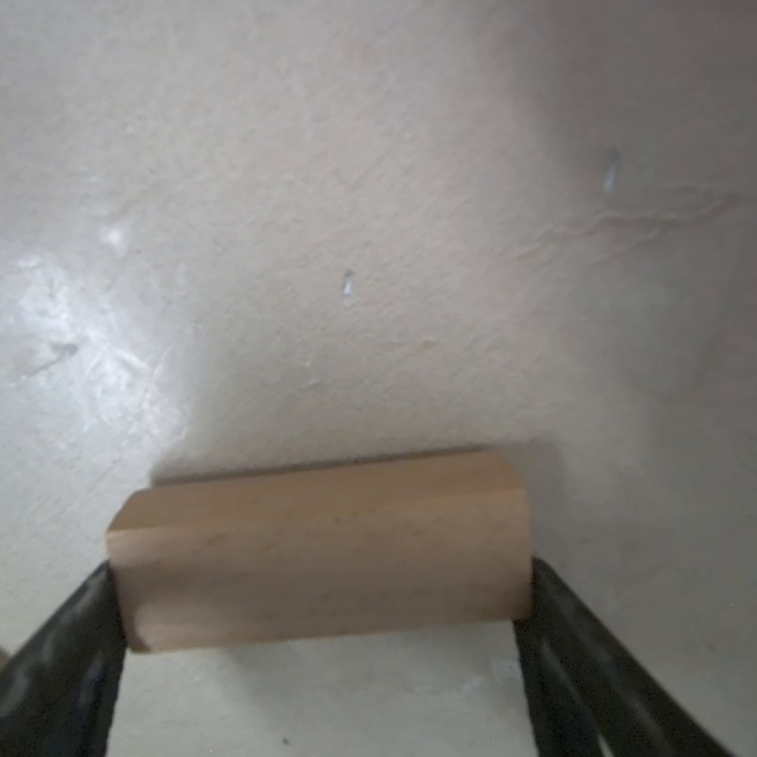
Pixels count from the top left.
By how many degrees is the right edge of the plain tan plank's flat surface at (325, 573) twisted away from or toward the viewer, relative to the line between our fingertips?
2 degrees toward
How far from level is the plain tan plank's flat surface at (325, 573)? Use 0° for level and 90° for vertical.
3 degrees
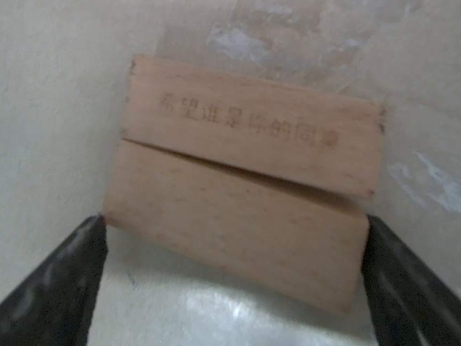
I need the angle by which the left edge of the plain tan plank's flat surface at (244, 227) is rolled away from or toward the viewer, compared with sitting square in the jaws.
10 degrees away
